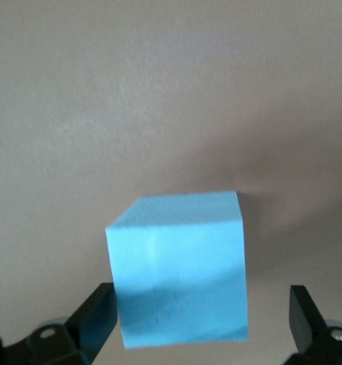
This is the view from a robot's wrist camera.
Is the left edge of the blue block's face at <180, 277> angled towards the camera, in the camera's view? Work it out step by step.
Normal (right, down, forward): x=-0.18, y=0.14, z=-0.98
Result: No
